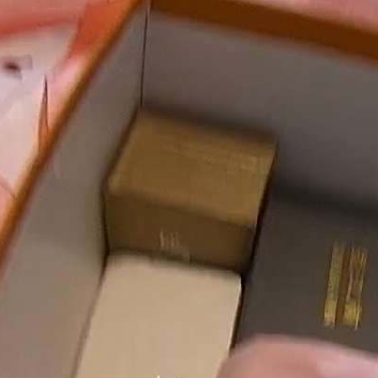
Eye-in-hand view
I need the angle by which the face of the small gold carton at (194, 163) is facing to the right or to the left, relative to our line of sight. right by 5 degrees
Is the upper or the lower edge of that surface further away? upper
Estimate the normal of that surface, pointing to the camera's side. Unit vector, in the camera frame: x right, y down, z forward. [0.06, -0.60, -0.79]
